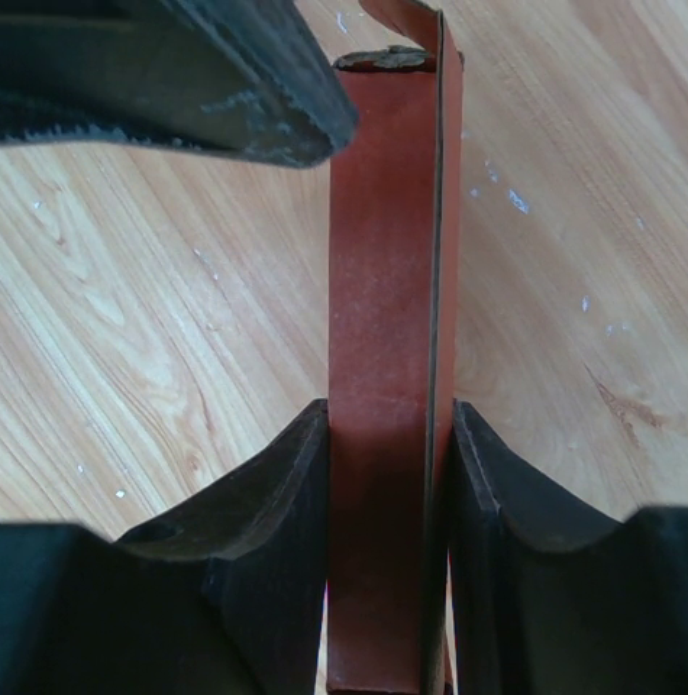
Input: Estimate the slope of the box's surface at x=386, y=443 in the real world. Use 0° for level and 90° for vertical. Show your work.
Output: Normal (right, down, forward): x=-0.23, y=0.06, z=-0.97
Up: x=-0.18, y=0.08, z=-0.98
Result: 3°.
